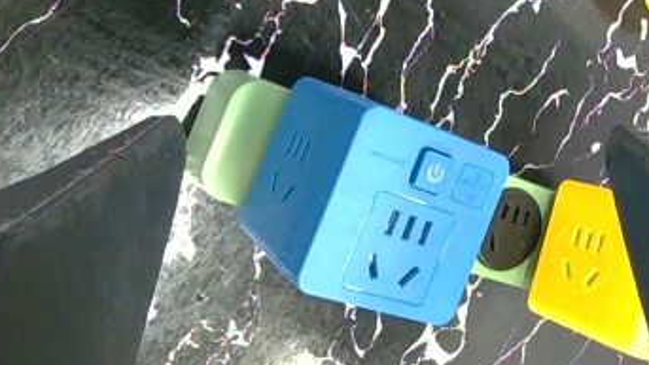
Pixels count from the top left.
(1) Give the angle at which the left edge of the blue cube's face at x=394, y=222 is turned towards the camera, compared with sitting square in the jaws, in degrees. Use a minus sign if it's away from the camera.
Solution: 28
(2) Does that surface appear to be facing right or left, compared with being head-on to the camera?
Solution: Right
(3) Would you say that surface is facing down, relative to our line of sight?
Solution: Yes
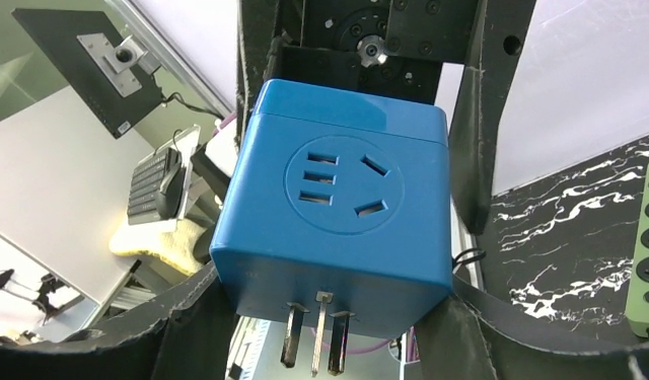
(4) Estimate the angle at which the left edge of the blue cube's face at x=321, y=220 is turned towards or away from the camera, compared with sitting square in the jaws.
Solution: Towards by 6 degrees
